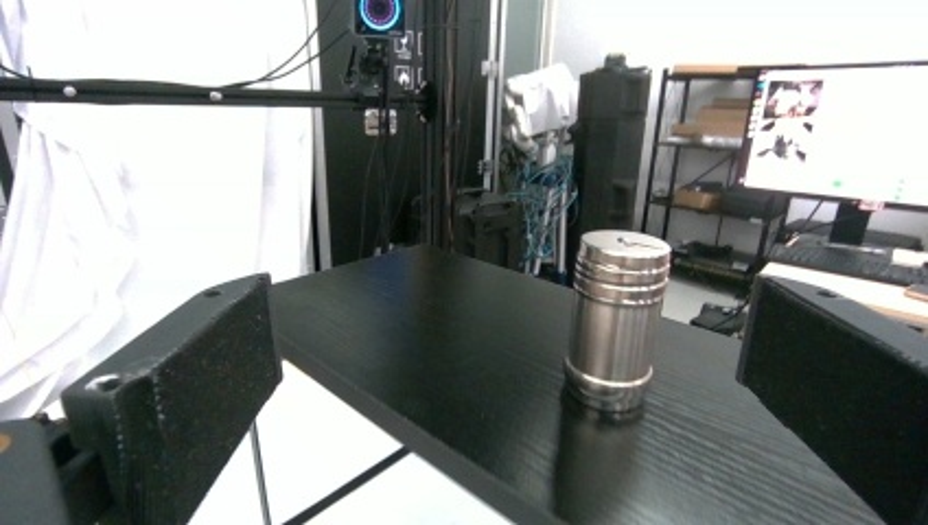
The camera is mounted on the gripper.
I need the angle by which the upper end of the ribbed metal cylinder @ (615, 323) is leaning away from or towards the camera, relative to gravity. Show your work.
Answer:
Ends: upper (631, 231); lower (598, 417)
Axis, lower to upper (right, down, forward): [0.06, -0.95, -0.31]
Up: [0.04, -0.95, -0.30]
Result: 0 deg
